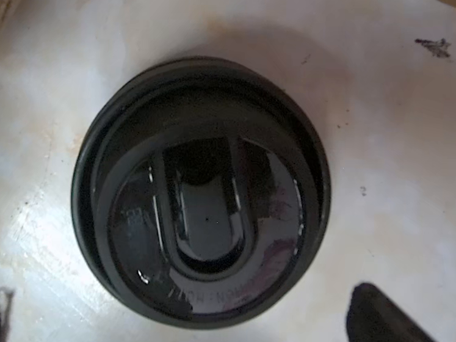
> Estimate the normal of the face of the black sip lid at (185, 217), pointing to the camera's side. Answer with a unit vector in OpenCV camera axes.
(0.15, 0.41, -0.90)
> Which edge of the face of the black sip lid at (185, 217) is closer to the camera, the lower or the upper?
Upper.
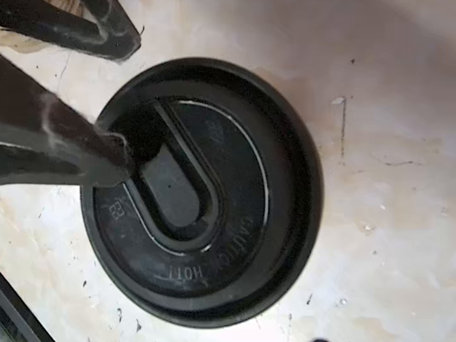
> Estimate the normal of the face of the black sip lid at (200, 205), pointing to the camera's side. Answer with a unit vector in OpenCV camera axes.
(-0.18, 0.09, -0.98)
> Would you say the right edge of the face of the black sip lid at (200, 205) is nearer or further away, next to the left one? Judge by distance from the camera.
Nearer.
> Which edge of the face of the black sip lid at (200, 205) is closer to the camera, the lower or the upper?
Upper.
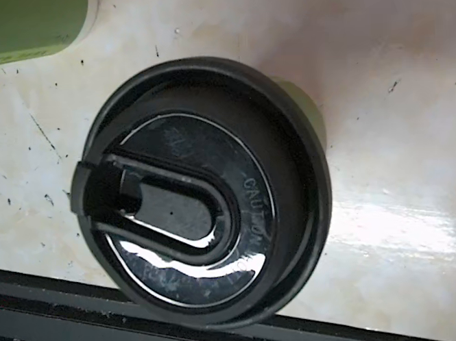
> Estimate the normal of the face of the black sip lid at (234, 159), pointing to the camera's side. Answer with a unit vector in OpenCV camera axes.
(-0.33, 0.26, -0.91)
